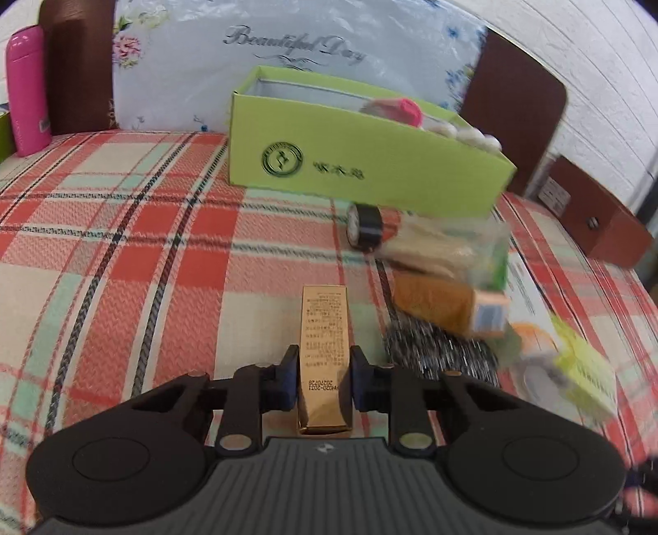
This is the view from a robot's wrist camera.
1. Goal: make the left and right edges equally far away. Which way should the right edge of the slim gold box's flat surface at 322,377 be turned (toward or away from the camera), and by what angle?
Turn it toward the camera by 4°.
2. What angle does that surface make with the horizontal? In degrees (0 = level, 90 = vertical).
9°.
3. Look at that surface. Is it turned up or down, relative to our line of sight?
Up.
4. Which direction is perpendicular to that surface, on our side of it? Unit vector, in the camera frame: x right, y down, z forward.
(0.09, -0.68, -0.73)
